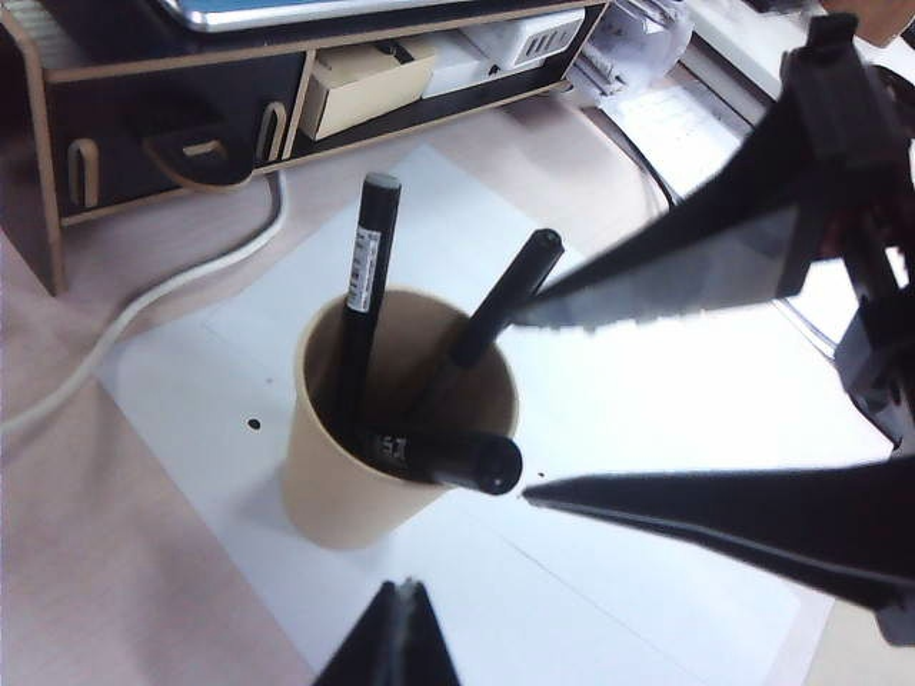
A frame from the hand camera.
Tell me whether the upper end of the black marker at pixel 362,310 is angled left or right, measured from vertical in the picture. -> right
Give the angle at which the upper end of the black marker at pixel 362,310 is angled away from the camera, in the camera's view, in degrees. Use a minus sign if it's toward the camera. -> -29
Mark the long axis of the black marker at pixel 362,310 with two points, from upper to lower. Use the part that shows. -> 384,174 and 339,445
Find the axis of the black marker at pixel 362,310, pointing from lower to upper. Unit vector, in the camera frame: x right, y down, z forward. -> [0.22, -0.85, -0.47]
